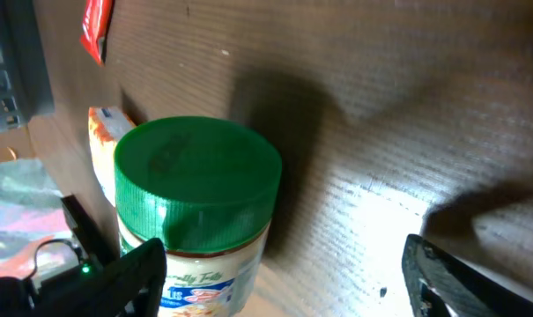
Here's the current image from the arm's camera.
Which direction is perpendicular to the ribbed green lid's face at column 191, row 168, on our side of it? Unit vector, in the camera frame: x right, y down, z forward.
[0.16, -0.76, -0.62]
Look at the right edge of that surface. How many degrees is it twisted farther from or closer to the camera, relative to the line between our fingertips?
11° farther
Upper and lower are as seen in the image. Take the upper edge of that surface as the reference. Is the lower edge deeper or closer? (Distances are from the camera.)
closer
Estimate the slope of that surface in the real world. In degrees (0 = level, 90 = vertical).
84°
